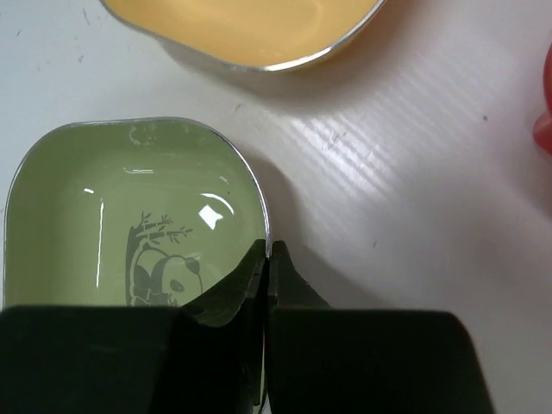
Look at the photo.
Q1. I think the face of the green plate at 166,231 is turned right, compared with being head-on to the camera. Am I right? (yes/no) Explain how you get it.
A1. Normal (right, down, forward): [-0.32, 0.05, -0.95]
Result: no

